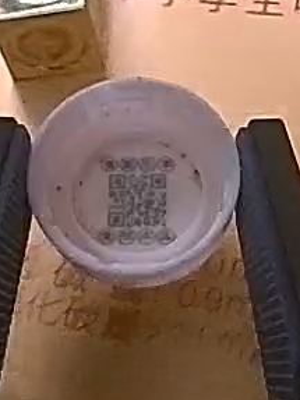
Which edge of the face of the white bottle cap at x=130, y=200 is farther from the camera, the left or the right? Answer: left
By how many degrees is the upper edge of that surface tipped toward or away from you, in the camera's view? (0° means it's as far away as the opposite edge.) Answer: 3° away
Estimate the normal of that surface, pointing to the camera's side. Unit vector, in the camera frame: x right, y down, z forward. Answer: (-0.16, -0.05, -0.99)
